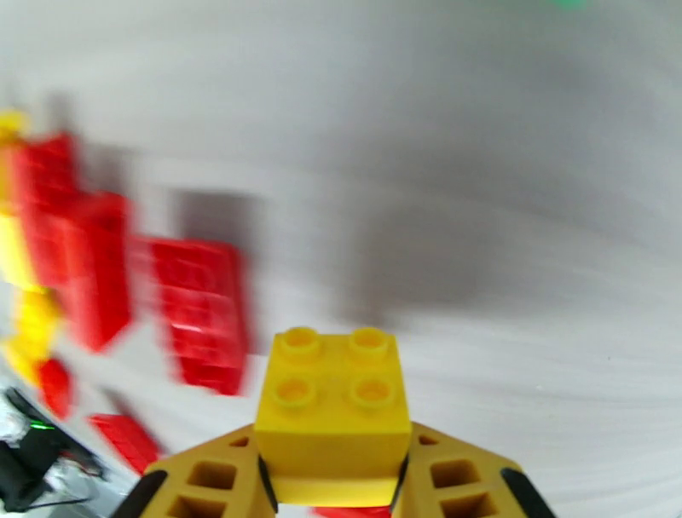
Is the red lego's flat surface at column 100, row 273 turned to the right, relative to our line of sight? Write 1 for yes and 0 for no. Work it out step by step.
Normal (right, down, forward): x=0.95, y=0.29, z=-0.08
Result: 1
